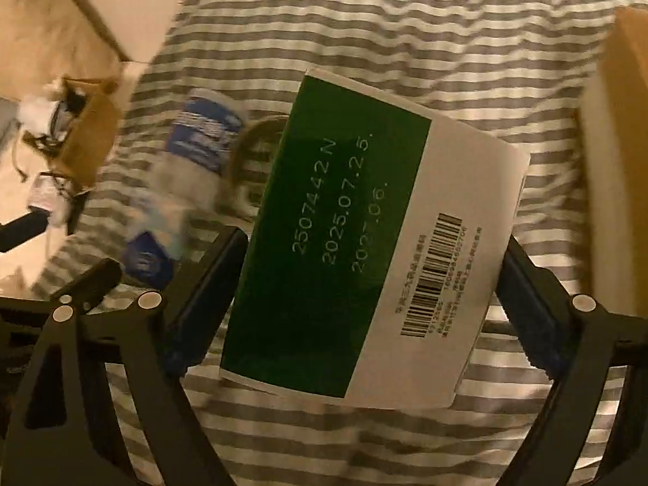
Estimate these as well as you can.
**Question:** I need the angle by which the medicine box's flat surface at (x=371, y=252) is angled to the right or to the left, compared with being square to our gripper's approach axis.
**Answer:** 13 degrees right.

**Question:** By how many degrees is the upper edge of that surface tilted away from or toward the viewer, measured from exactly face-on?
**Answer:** 12 degrees toward.

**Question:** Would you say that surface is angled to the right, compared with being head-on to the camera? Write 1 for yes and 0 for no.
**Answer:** 1

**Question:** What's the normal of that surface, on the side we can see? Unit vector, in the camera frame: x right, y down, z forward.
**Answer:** x=0.09, y=0.18, z=-0.98

